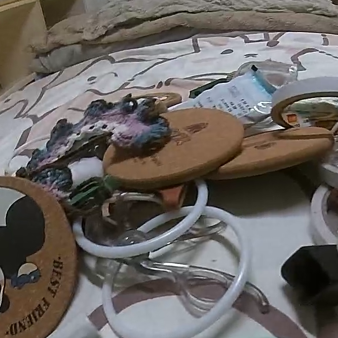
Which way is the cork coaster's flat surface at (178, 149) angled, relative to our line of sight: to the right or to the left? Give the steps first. Normal (right, down, forward): (-0.22, -0.81, -0.55)
Result: To the left.
